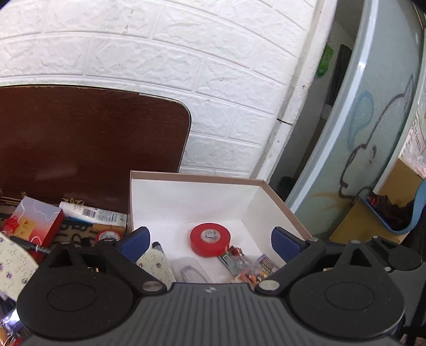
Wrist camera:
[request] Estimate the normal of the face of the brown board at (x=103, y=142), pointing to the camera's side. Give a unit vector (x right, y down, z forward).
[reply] [0.31, 0.51, -0.80]
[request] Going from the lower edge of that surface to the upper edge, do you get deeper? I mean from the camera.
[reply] No.
